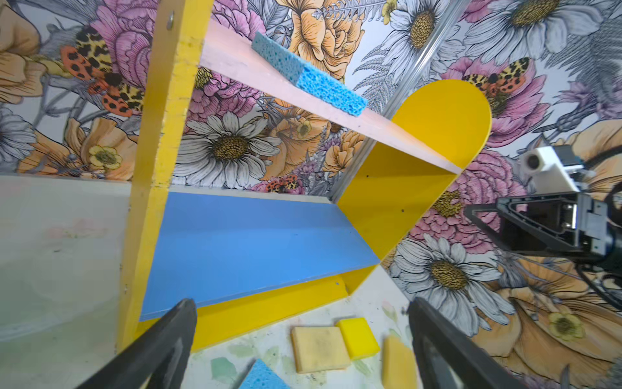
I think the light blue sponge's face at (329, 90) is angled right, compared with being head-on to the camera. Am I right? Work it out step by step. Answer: Normal (right, down, forward): x=0.47, y=0.66, z=-0.59
Result: Yes
